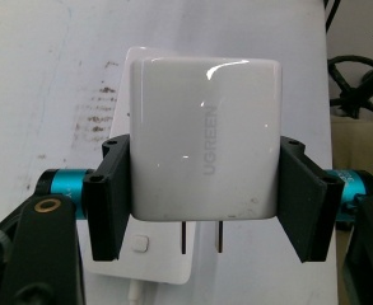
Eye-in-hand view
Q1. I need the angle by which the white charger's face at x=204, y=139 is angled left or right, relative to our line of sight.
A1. 7 degrees right

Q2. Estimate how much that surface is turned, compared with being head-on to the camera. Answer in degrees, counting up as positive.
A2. -5

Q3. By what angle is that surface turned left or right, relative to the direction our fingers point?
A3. 2 degrees right

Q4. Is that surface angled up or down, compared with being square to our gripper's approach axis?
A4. up

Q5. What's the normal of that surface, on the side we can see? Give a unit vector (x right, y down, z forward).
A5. (0.06, 0.13, -0.99)

